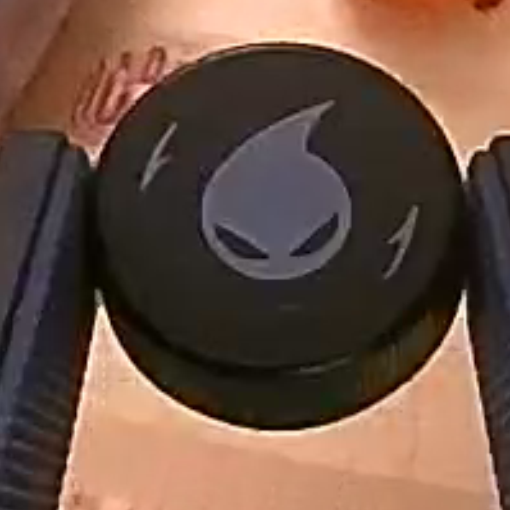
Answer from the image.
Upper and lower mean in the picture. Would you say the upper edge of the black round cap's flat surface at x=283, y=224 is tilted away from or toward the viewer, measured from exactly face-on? Away.
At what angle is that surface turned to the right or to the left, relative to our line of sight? Left by 3°.
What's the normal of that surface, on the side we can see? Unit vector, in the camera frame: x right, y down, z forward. x=-0.07, y=-0.39, z=-0.92
